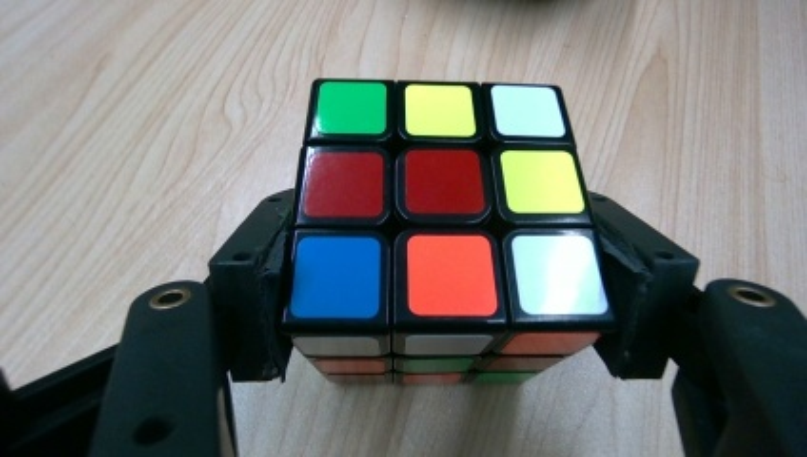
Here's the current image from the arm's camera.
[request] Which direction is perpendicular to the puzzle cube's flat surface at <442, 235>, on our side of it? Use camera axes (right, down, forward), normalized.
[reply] [0.01, -0.45, -0.89]
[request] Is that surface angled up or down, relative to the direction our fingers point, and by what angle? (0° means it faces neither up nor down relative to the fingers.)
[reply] 44° up
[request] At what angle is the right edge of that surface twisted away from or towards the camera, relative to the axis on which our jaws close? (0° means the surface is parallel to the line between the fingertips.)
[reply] 1° away from the camera
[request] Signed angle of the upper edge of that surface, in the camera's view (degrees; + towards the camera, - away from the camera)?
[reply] -26
